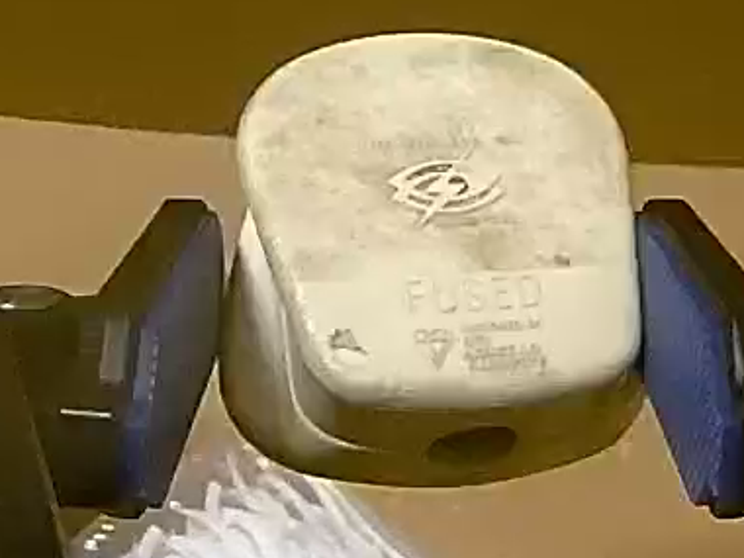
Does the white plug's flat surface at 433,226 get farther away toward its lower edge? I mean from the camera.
Nope.
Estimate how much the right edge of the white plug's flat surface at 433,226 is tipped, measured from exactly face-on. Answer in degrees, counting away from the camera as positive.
6
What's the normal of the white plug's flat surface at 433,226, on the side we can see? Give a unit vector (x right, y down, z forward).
[0.06, -0.52, -0.85]
